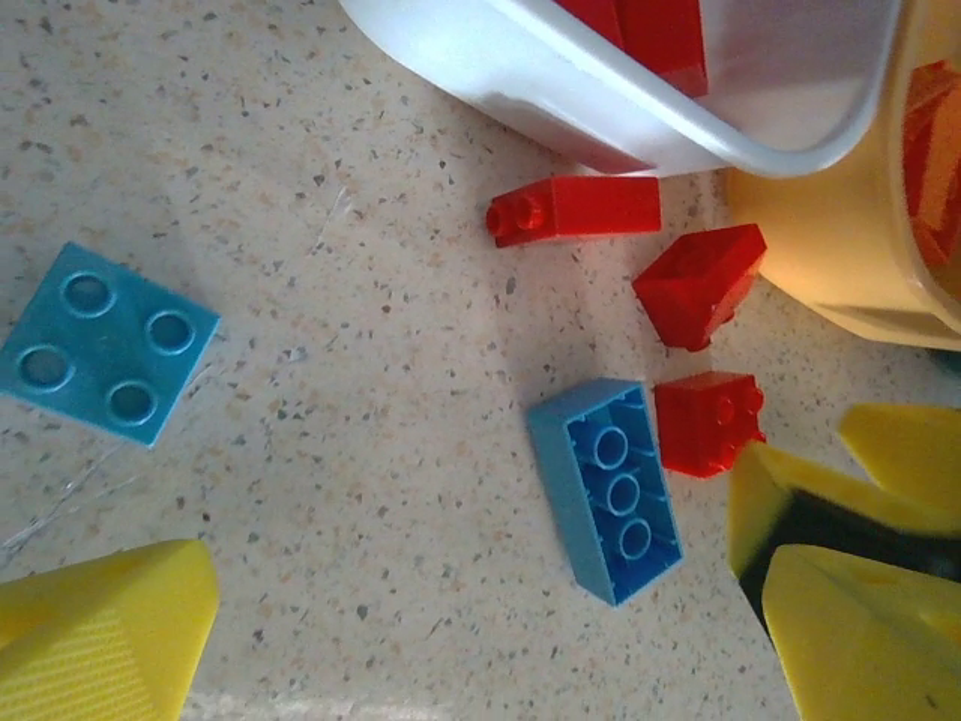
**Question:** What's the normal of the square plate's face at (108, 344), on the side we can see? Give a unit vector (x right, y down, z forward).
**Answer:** (0.48, 0.03, -0.88)

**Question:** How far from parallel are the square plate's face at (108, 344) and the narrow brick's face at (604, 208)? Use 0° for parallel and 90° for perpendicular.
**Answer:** 4°.

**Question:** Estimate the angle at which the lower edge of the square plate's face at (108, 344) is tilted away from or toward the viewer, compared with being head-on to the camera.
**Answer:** 0°.

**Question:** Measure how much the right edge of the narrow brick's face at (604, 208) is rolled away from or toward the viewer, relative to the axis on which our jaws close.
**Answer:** 29° away from the viewer.

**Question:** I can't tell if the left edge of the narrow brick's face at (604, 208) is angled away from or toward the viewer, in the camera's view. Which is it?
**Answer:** Toward the viewer.

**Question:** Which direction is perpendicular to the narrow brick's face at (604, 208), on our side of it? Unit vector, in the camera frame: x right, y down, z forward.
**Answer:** (0.47, 0.10, -0.88)

